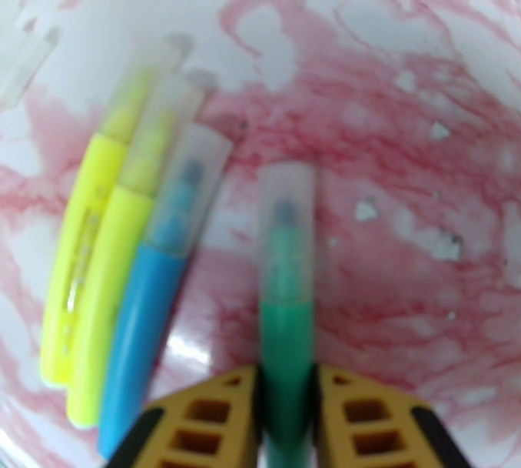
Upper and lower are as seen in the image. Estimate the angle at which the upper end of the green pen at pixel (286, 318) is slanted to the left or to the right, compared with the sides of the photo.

Left by 1 degree

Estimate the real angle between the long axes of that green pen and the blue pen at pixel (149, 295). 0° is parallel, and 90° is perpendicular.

23 degrees

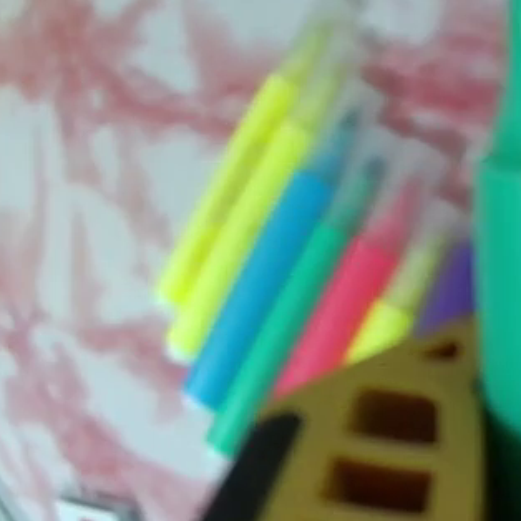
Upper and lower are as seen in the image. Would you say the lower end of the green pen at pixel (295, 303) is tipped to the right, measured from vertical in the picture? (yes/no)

No

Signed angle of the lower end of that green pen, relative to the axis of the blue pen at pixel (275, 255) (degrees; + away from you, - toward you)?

0

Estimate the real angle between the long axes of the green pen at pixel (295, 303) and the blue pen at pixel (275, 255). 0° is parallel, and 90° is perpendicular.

0 degrees

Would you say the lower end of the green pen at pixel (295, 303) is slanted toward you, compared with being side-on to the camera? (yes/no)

No

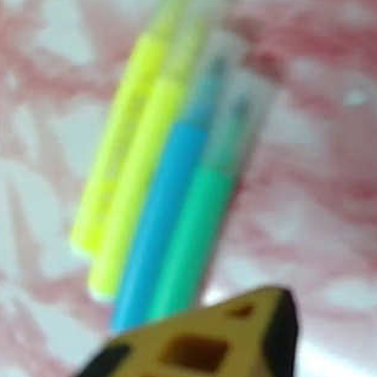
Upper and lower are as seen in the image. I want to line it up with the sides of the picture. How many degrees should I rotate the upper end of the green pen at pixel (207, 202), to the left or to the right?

Turn it left by 21 degrees

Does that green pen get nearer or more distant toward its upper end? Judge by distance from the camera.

Nearer

